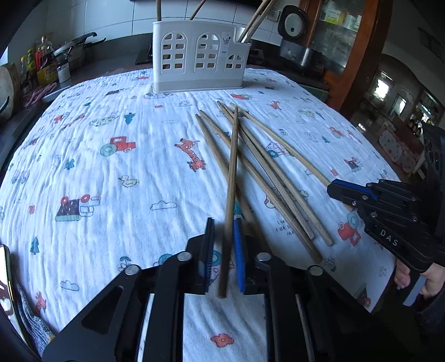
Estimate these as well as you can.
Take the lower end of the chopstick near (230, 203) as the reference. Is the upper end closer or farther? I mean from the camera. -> Farther
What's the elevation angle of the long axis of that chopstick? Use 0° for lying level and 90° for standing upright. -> 3°
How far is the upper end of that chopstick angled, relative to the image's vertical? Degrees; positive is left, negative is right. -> -4
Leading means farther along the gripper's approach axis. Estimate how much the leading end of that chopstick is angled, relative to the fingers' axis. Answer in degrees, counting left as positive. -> -6
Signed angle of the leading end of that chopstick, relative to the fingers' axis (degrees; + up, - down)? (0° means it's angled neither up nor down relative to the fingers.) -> 36
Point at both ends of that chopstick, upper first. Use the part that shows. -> (236, 107) and (222, 298)
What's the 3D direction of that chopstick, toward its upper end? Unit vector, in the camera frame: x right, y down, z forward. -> [0.09, -0.78, 0.62]
